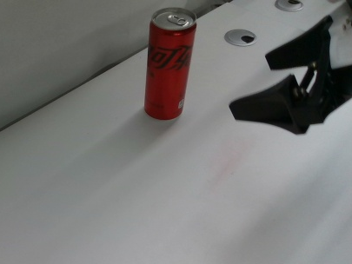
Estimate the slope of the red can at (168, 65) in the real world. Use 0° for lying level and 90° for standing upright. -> 80°.
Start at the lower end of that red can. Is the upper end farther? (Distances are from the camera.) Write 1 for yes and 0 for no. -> 0
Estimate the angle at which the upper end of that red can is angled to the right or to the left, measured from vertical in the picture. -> Right by 7°.
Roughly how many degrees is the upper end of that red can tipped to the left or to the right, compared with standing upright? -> Right by 2°.
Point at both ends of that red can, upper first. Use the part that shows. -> (175, 8) and (162, 119)
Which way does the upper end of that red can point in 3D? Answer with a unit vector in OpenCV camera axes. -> (0.10, -0.79, -0.60)
